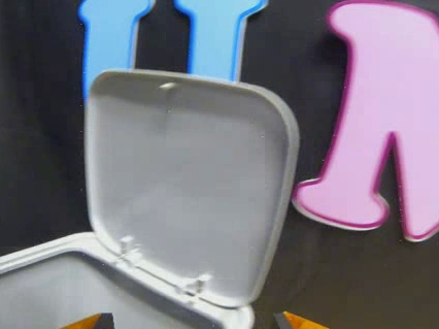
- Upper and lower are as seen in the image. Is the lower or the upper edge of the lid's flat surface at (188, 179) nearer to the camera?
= Upper.
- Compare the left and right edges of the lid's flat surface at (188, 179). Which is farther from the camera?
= Left.
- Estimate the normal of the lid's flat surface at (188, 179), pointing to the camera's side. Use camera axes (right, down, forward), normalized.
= (-0.46, 0.24, -0.86)
